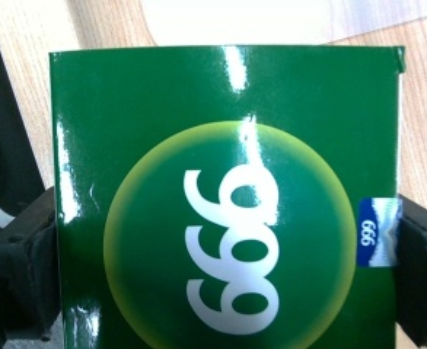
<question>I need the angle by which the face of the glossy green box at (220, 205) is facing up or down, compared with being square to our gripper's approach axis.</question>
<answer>13 degrees up</answer>
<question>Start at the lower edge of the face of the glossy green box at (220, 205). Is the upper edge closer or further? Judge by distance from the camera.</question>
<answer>closer</answer>
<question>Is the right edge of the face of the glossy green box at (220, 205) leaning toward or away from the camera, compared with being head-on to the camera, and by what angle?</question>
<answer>6 degrees away</answer>
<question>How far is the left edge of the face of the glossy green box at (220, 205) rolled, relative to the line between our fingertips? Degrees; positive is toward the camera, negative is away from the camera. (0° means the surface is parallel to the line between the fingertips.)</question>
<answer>0</answer>
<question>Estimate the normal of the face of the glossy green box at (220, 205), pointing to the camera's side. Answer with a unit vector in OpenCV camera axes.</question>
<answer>[0.08, 0.09, -0.99]</answer>
